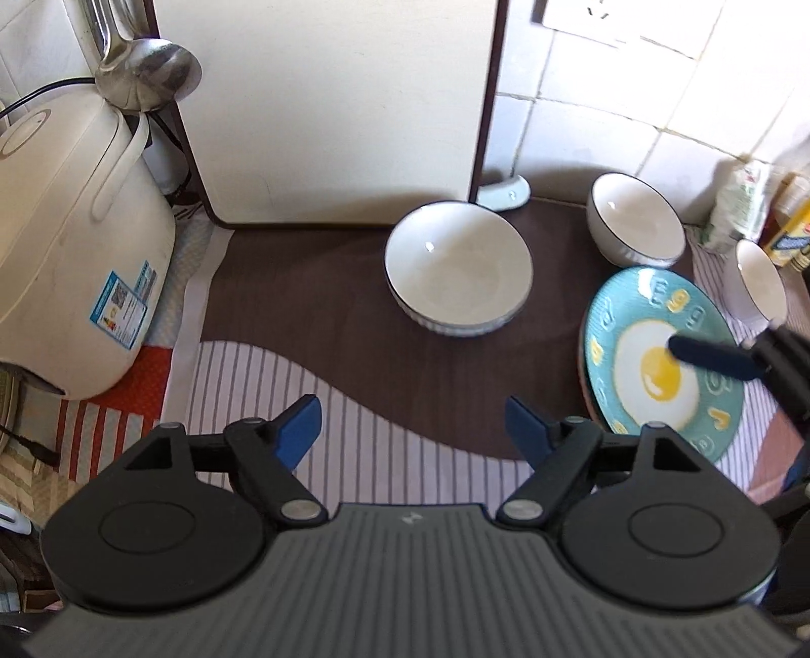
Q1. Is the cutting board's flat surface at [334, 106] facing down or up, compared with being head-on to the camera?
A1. Down.

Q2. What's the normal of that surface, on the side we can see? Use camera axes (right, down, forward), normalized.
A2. (-0.05, 0.84, -0.54)

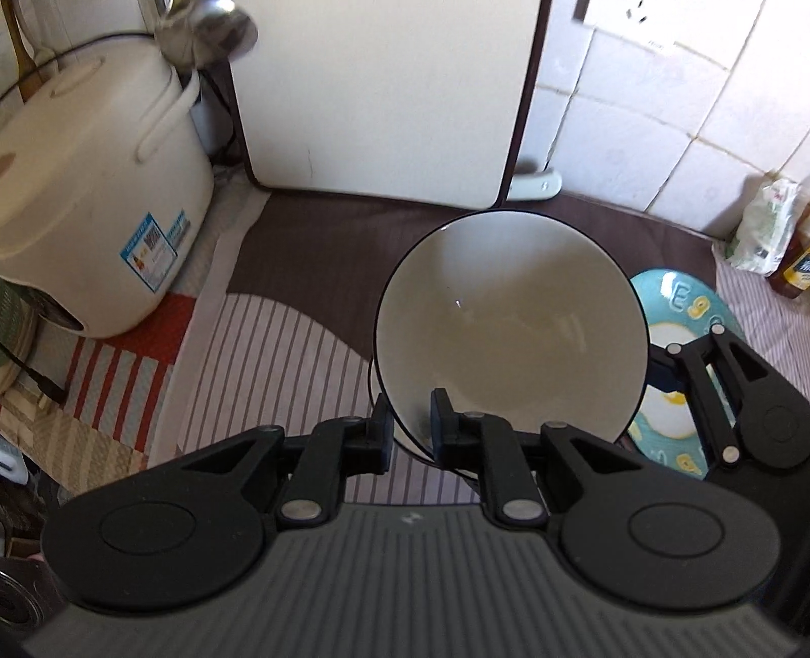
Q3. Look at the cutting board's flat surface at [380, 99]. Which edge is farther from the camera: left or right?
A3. Left.

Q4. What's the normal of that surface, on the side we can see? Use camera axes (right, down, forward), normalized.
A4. (-0.17, 0.83, -0.54)

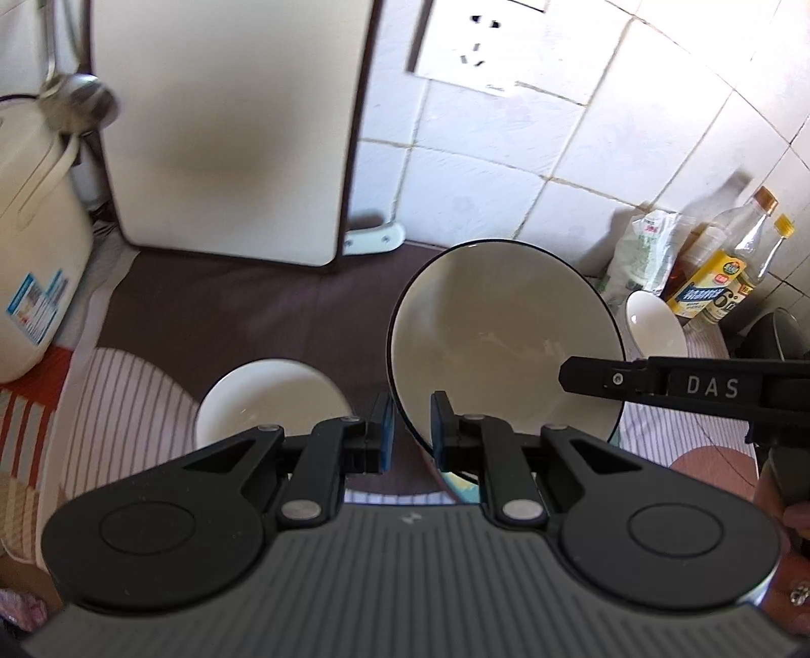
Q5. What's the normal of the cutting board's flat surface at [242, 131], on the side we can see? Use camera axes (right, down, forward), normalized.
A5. (-0.01, 0.77, -0.64)

